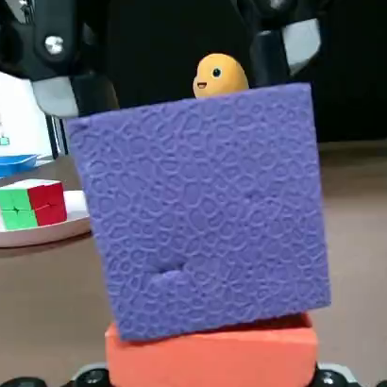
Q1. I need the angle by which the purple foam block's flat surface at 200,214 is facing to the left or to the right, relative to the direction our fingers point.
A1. to the right by 9 degrees

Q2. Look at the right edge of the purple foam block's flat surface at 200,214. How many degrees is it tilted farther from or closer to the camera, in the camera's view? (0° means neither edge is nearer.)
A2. farther from the camera by 1 degree

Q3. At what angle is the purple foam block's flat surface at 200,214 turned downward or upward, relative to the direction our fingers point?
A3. downward by 6 degrees

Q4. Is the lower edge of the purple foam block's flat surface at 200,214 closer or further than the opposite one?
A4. further

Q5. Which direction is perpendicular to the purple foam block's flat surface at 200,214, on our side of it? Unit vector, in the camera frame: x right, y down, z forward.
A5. x=0.01, y=0.15, z=-0.99

